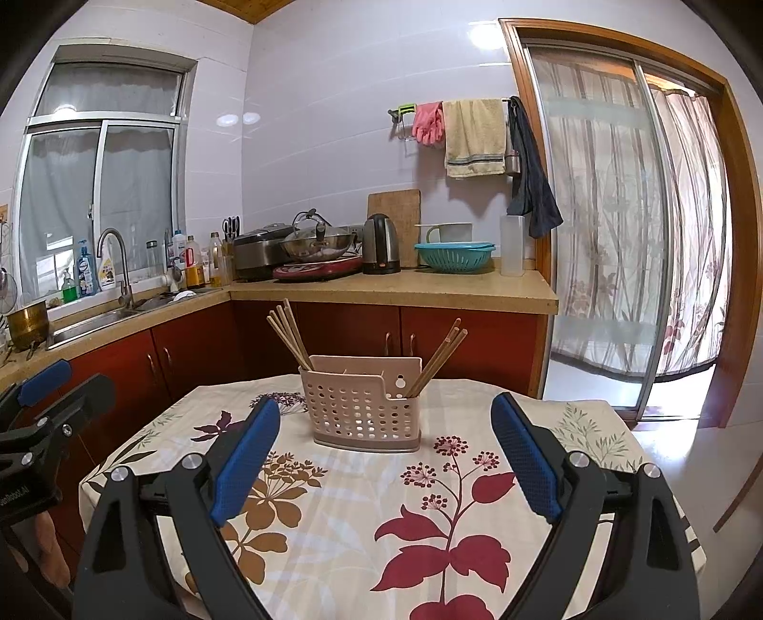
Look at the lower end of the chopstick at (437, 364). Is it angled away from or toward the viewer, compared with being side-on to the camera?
Away.

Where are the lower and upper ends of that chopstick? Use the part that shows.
(407, 398) and (466, 329)

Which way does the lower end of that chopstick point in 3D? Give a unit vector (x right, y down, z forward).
[-0.38, 0.71, 0.59]

